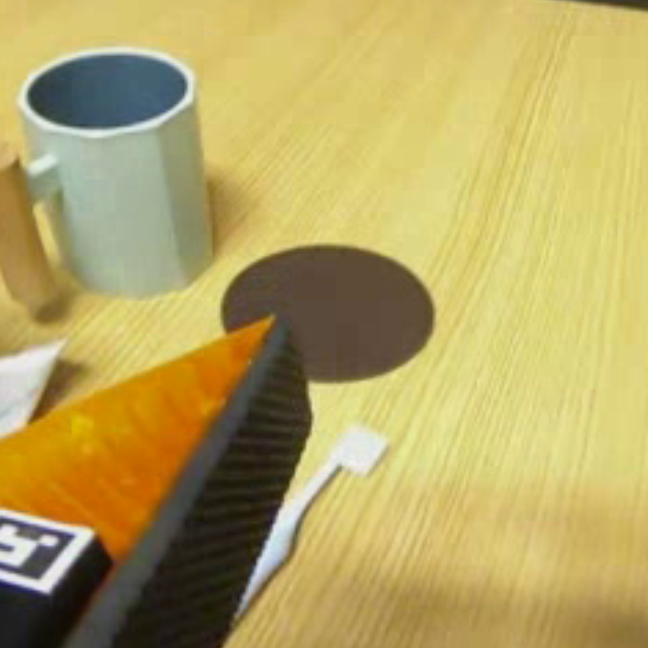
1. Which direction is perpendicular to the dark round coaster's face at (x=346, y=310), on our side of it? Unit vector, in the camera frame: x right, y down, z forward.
[-0.04, -0.68, -0.73]
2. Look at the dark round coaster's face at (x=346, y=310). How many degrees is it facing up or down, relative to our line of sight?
44° up
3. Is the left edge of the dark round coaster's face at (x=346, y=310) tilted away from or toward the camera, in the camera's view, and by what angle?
2° away
